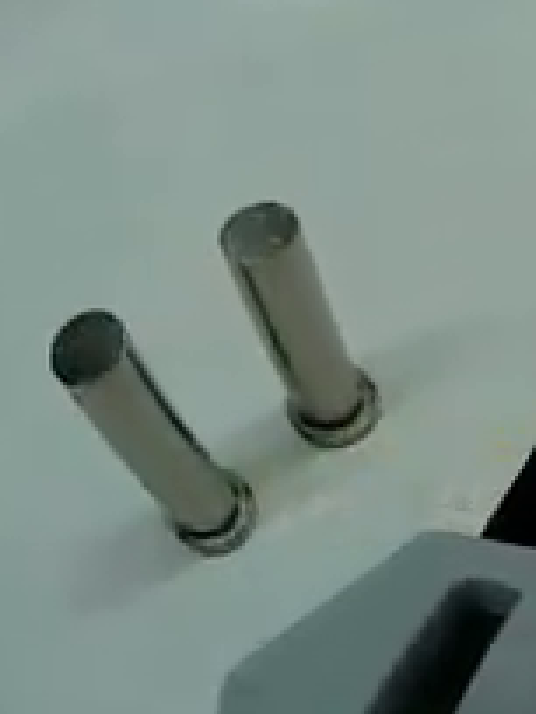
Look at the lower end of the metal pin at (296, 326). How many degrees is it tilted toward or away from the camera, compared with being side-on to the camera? 46° away
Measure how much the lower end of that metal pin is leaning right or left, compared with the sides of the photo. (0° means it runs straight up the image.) 23° right
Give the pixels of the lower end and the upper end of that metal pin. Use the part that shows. (351, 443) and (251, 205)
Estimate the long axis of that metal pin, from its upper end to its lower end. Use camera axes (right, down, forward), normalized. x=0.30, y=0.63, z=0.72
